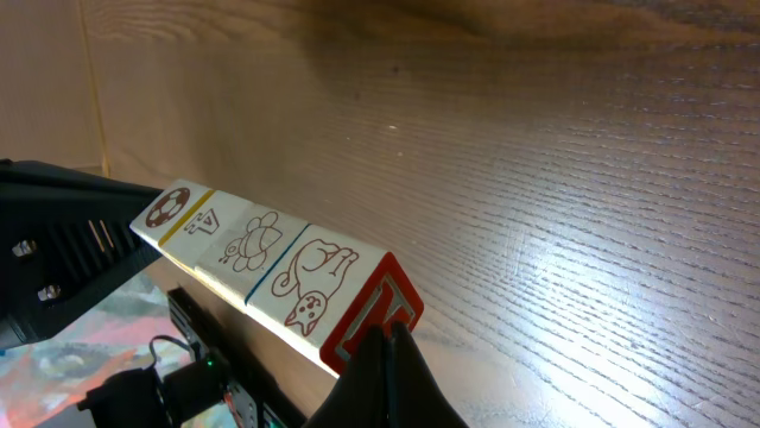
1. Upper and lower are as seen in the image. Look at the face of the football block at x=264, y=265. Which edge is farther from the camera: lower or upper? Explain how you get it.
Normal (right, down, forward): [-0.36, -0.63, -0.68]
Result: The upper edge
